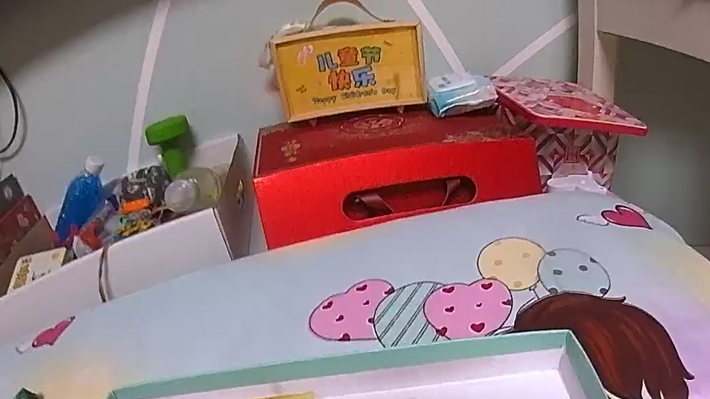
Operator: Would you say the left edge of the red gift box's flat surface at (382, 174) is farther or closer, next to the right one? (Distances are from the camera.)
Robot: closer
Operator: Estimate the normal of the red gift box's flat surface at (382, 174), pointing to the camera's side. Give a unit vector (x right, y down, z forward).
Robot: x=0.12, y=0.01, z=-0.99
